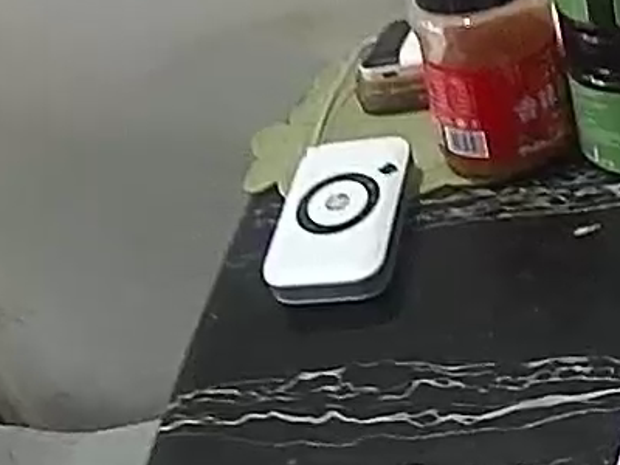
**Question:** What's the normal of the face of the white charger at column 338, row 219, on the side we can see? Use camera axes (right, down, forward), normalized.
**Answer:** x=-0.32, y=-0.70, z=-0.64

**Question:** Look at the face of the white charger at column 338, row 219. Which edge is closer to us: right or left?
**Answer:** the right edge

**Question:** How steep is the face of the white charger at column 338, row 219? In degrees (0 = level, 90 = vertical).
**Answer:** 5°

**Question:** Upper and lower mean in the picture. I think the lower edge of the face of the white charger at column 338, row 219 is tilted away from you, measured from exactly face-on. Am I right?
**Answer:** no

